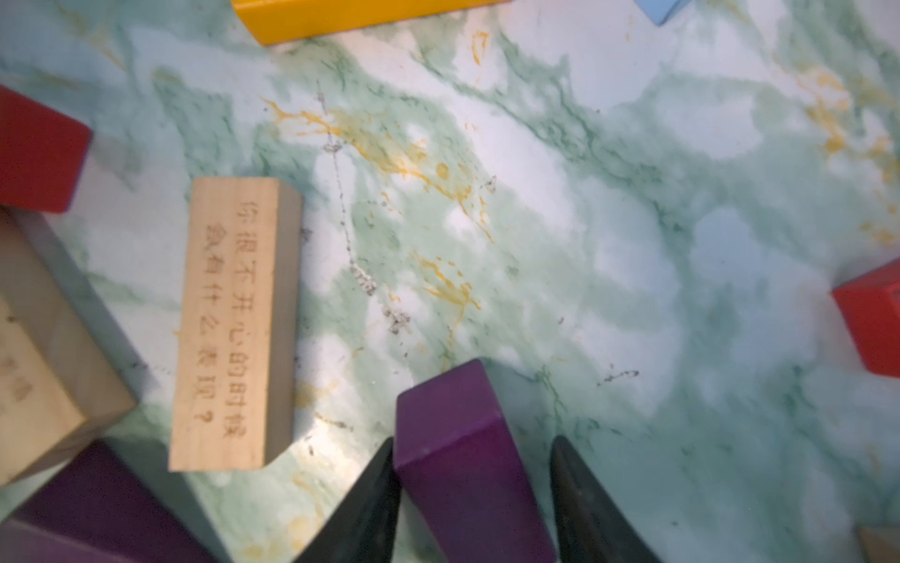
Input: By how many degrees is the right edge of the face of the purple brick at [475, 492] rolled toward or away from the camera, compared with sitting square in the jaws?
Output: Away by 10°
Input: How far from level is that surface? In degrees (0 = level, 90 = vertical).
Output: 19°
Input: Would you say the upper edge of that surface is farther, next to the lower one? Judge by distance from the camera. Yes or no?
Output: No
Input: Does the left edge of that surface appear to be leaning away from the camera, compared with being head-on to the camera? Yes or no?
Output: No
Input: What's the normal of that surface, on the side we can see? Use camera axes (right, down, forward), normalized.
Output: [0.11, 0.24, -0.97]
